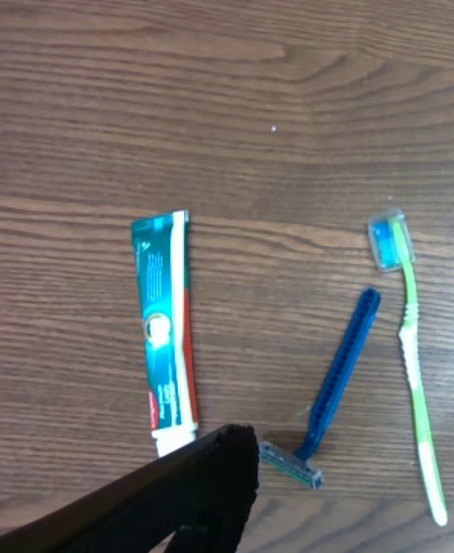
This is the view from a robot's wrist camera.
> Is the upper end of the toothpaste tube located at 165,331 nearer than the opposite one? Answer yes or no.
No
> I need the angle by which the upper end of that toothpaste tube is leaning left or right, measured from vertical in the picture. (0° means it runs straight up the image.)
5° left
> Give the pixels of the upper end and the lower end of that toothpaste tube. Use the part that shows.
155,210 and 177,452
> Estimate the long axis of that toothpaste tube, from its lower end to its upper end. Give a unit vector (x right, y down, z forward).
(-0.10, -0.95, 0.28)
